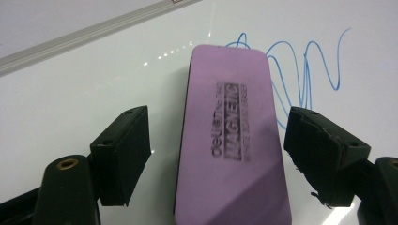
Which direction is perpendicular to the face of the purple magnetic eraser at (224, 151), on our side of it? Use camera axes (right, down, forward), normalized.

[0.06, -0.46, -0.89]

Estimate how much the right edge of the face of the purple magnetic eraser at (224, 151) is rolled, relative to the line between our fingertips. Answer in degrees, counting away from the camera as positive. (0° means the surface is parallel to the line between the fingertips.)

3

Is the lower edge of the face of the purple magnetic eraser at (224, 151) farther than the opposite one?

No.

